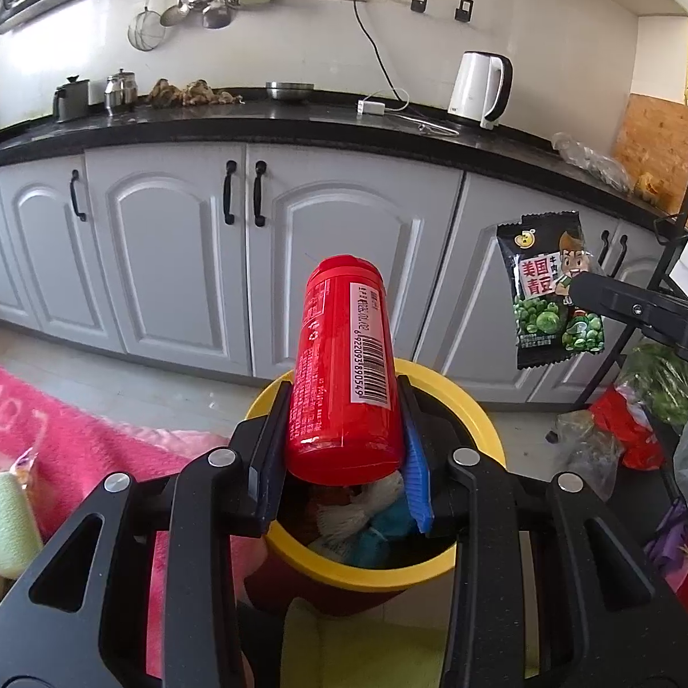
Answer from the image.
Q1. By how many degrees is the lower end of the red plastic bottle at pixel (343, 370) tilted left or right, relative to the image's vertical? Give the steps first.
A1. Ends: lower (344, 486); upper (342, 255)
Result: right by 1°

